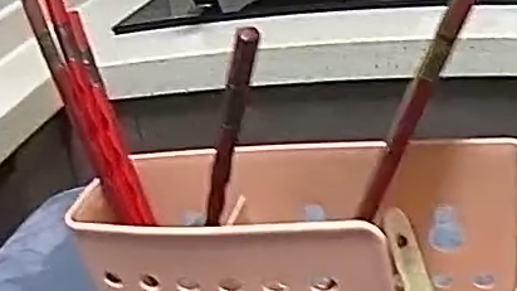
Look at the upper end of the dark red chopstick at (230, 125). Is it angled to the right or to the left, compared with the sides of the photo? right
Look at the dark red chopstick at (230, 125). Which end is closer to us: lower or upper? upper
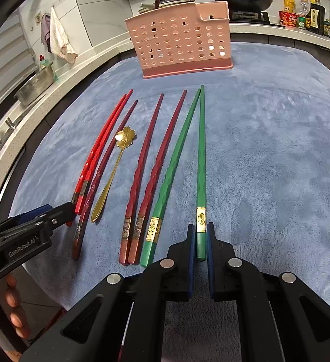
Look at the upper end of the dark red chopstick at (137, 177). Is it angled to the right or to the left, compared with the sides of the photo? right
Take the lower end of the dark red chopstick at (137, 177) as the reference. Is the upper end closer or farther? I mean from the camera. farther
